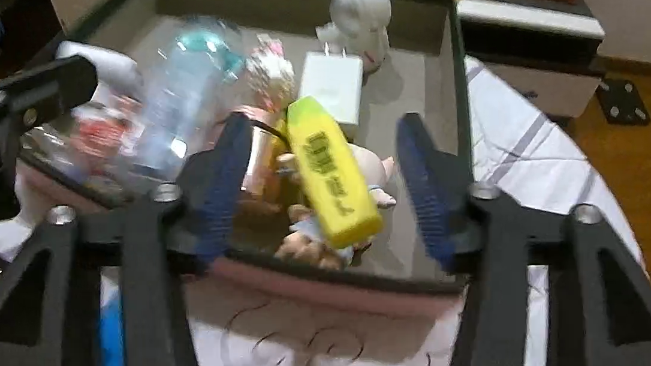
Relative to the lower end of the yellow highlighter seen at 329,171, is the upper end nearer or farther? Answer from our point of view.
Farther.
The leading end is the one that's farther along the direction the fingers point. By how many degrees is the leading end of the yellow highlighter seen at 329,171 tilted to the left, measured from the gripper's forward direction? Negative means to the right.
14
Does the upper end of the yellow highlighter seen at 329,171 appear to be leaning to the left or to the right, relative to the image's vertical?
Left.
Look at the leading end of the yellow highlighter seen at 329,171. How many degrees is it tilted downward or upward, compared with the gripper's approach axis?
9 degrees up.
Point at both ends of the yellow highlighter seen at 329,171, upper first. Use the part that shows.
302,98 and 357,242
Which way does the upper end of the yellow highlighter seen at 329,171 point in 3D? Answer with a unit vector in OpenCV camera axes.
[-0.25, -0.72, 0.65]
